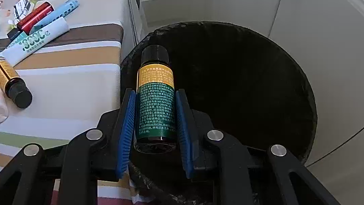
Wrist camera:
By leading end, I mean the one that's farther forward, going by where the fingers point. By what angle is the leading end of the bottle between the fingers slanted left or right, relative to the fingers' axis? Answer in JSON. {"direction": "none", "degrees": 0}
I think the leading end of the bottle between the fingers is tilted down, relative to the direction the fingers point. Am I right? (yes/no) No.
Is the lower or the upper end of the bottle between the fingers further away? Upper.
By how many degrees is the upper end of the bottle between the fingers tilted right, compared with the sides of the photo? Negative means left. 0
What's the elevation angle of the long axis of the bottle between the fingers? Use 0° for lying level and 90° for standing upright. 2 degrees.
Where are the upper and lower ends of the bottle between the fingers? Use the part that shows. column 154, row 44 and column 154, row 153
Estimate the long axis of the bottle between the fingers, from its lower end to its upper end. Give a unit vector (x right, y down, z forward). x=-0.08, y=-0.87, z=0.49
